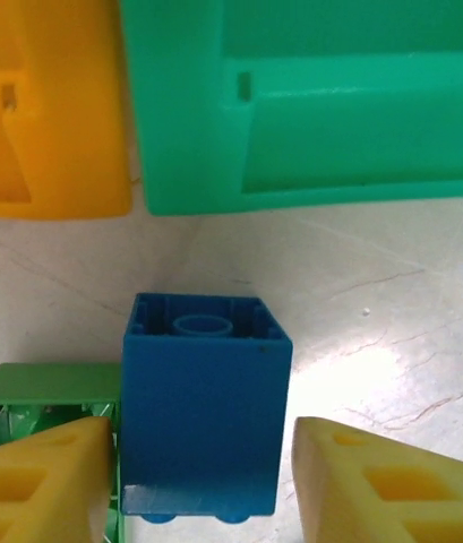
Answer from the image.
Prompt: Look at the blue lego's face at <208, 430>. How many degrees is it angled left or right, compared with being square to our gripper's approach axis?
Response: right by 3 degrees

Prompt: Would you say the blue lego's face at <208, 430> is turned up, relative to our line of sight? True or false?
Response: false

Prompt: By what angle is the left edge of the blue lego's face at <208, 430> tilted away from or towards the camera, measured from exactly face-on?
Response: towards by 4 degrees

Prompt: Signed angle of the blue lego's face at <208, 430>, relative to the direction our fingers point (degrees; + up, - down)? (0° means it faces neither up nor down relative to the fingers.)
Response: 19

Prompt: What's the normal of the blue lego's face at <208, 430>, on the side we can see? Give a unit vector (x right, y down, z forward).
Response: x=0.11, y=0.12, z=-0.99

